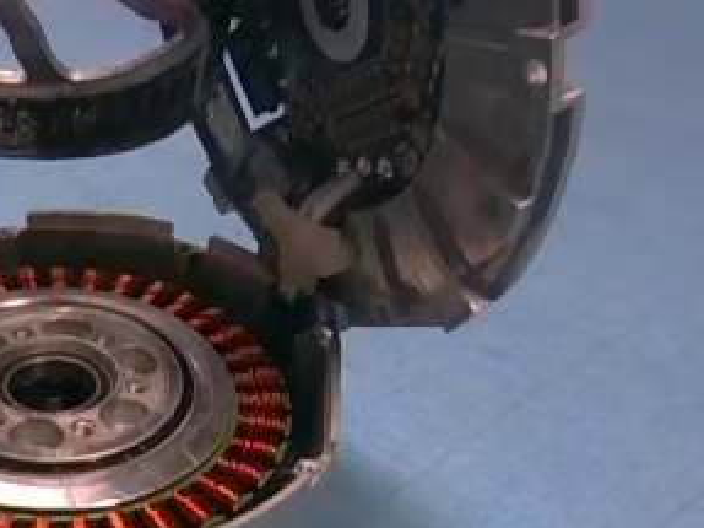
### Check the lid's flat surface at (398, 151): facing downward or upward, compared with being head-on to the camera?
downward

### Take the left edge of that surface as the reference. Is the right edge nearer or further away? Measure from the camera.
nearer

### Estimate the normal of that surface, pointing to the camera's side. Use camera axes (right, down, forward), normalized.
[-0.76, 0.29, -0.59]

